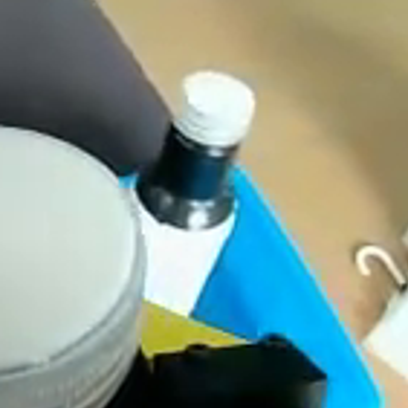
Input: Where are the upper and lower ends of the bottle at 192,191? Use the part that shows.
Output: 213,71 and 166,310
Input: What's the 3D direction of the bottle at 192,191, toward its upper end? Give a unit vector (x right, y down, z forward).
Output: (0.17, -0.81, -0.56)
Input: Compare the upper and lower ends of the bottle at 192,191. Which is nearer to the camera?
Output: Upper.
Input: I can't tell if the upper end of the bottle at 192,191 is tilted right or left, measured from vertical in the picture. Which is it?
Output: Right.
